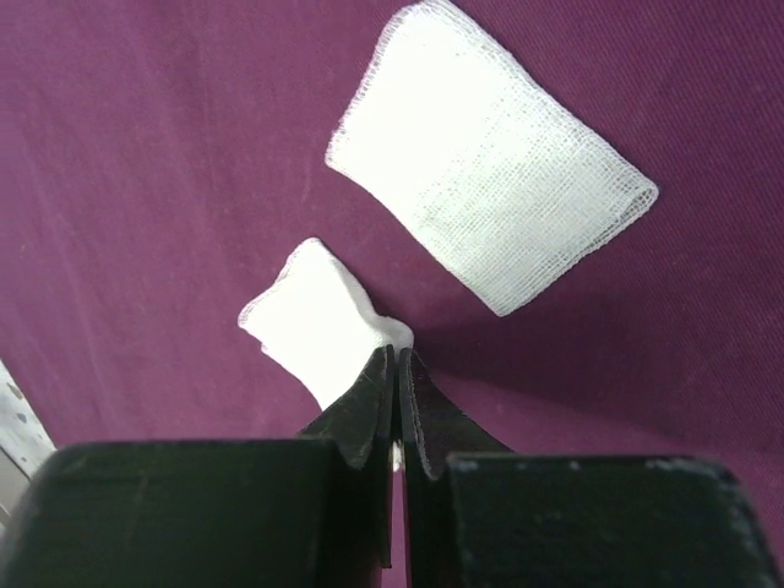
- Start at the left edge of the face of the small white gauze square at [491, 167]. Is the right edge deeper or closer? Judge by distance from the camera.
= Closer
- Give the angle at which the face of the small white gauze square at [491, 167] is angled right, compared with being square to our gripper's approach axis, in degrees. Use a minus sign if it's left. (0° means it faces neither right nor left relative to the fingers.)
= -30
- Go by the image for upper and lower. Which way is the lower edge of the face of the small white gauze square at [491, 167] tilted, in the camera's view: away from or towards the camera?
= Away
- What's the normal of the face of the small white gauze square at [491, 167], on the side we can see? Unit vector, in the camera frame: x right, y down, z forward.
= (-0.49, 0.44, -0.75)
